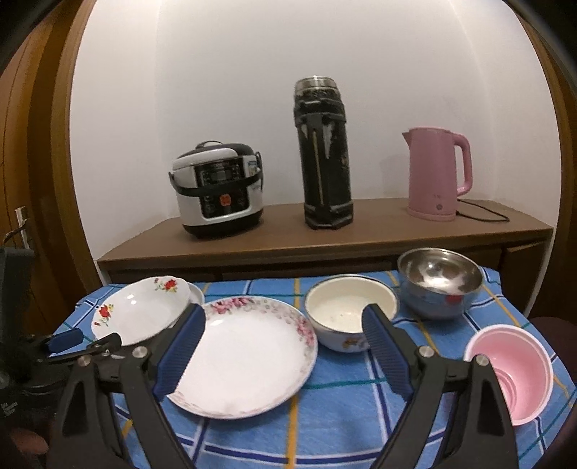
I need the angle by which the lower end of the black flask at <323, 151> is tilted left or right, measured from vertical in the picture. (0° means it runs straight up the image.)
right by 5 deg
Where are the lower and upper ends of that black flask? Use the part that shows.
<328, 229> and <314, 76>
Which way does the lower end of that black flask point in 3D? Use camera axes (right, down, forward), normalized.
x=0.09, y=0.95, z=0.31
